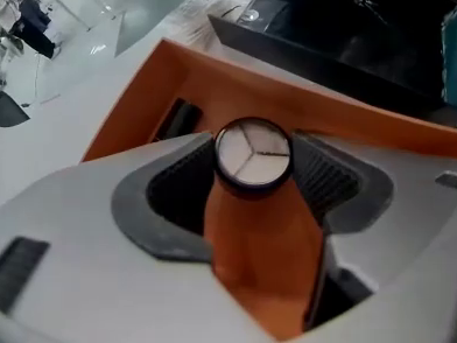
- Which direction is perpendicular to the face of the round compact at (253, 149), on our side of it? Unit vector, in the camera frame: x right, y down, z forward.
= [-0.02, -0.35, -0.94]
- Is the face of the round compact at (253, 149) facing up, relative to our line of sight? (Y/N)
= Y
